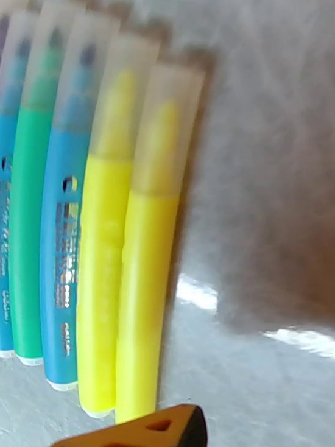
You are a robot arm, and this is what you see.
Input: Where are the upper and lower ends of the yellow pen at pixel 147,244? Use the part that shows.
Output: 179,63 and 135,425
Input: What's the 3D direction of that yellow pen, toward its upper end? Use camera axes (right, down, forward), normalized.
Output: [0.15, -0.96, -0.24]
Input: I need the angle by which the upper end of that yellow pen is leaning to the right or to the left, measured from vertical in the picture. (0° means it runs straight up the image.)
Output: right by 7 degrees
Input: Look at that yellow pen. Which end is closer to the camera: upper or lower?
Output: upper
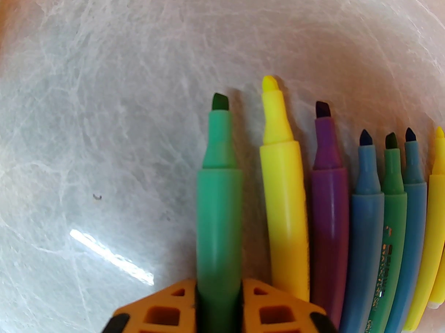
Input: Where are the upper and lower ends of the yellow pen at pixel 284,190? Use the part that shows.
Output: 267,75 and 290,303
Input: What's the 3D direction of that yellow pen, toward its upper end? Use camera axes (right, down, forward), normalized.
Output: [-0.11, -0.99, 0.08]
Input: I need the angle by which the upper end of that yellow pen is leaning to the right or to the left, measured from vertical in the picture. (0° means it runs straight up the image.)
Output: left by 6 degrees
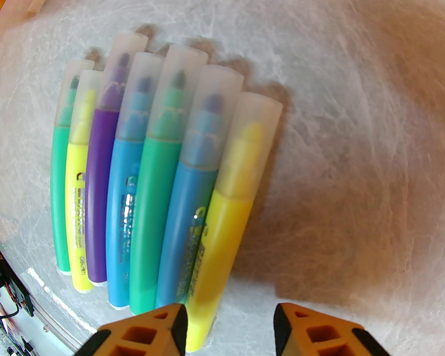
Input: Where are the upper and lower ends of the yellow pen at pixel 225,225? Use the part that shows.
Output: 262,95 and 187,351
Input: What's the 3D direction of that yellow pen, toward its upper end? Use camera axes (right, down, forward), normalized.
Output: [0.26, -0.95, -0.19]
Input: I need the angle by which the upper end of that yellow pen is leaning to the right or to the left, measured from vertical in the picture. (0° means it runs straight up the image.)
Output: right by 16 degrees
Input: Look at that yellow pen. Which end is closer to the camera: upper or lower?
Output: upper
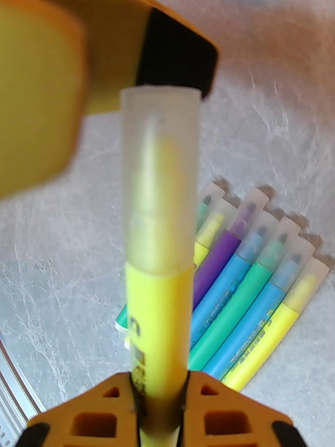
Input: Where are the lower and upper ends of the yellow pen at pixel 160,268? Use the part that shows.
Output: 161,446 and 158,86
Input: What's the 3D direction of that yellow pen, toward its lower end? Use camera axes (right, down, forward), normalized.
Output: [0.00, 0.94, 0.33]
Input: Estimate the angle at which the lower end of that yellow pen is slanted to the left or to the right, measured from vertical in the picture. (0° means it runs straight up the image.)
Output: right by 1 degree
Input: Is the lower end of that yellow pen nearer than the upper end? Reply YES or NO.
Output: NO
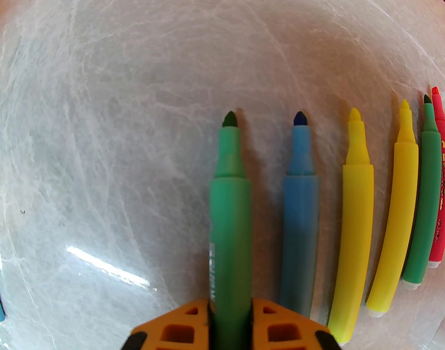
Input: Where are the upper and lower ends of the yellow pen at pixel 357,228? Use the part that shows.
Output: 353,108 and 335,344
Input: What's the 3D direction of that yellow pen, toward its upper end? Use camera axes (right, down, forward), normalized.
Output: [-0.03, -1.00, 0.01]
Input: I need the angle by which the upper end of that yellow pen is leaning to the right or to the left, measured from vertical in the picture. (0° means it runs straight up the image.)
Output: right by 4 degrees
